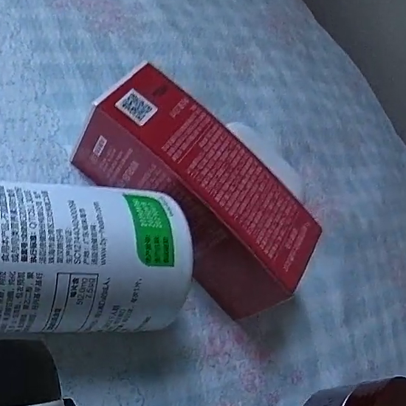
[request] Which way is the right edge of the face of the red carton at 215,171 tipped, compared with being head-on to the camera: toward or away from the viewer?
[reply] Away
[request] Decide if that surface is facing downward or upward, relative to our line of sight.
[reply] Up
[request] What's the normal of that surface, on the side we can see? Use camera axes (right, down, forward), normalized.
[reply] [0.51, -0.42, -0.75]
